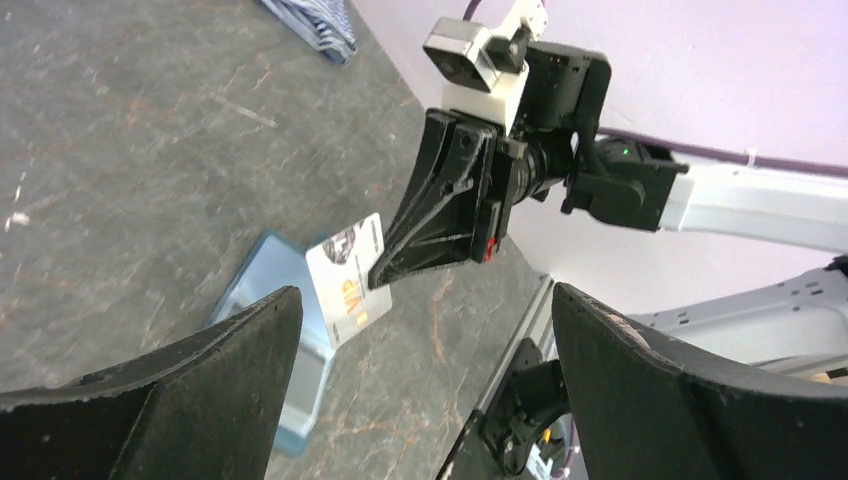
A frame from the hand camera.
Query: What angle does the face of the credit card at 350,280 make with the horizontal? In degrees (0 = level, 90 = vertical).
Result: 49°
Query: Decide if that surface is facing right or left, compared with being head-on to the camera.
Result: Right
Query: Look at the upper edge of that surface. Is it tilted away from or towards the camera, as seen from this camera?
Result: Towards
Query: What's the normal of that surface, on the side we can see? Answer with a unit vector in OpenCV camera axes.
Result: x=0.73, y=0.37, z=-0.57
